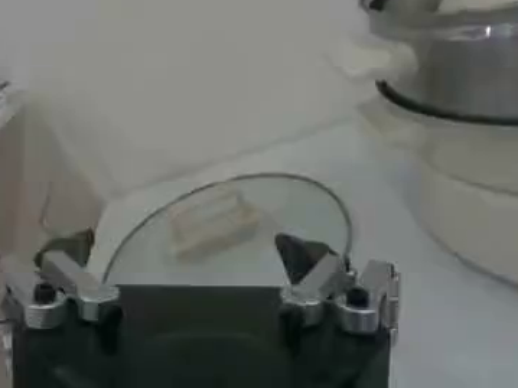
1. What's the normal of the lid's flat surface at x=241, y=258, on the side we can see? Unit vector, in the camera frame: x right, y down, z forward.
x=-0.30, y=-0.80, z=-0.52
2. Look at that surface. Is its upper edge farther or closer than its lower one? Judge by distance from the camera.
Farther.
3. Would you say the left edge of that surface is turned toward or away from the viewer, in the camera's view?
Away from the viewer.
